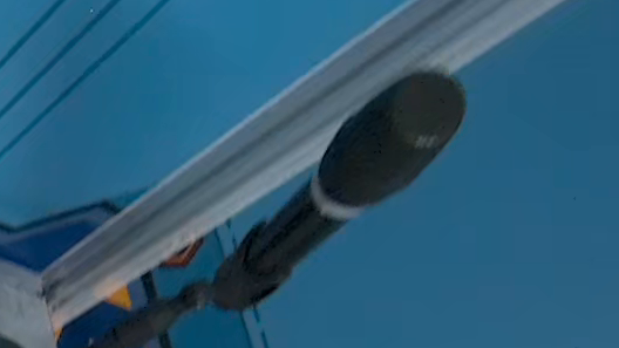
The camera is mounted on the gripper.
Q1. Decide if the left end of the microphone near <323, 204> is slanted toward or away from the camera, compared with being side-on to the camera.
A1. away

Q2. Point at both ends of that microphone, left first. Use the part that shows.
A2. <213, 305> and <457, 81>

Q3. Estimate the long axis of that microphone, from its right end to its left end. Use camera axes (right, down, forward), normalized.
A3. [-0.40, 0.40, 0.83]

